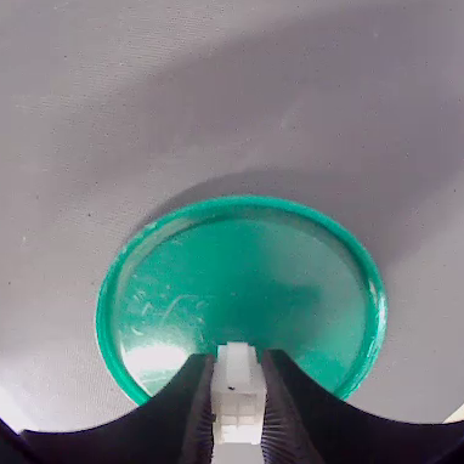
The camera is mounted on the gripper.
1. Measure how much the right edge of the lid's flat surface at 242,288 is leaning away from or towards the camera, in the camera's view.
away by 5°
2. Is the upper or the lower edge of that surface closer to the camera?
upper
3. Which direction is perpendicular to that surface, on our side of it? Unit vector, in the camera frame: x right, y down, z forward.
x=0.05, y=0.11, z=-0.99
